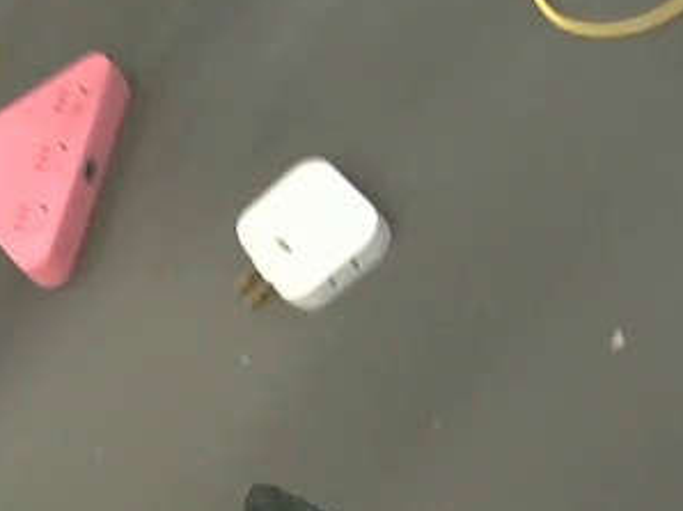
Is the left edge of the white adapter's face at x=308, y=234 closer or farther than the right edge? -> farther
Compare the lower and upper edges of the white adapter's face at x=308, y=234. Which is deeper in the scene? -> upper
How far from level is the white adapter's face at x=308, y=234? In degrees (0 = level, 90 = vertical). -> 3°
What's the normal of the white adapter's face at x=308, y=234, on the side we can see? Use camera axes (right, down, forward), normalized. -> [-0.43, -0.42, -0.79]
